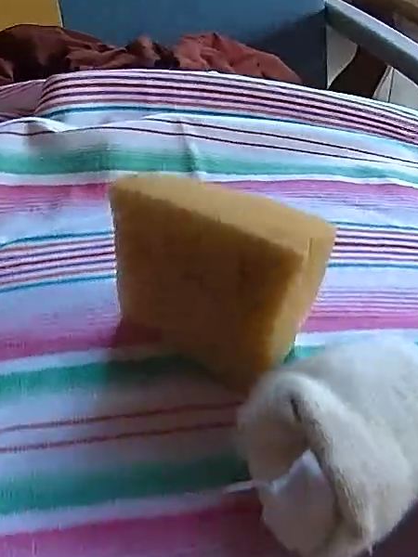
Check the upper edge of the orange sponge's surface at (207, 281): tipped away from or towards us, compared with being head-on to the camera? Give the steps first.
Normal (right, down, forward): [-0.51, 0.36, -0.78]
Result: towards
